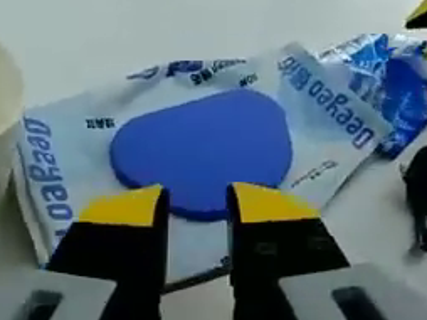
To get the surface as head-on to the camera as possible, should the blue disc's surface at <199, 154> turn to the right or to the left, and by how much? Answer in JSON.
{"turn": "left", "degrees": 15}
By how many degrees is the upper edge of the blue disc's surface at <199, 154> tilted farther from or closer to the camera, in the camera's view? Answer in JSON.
{"direction": "farther", "degrees": 30}
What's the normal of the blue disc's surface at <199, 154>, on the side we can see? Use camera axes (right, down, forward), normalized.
[0.25, -0.48, -0.84]
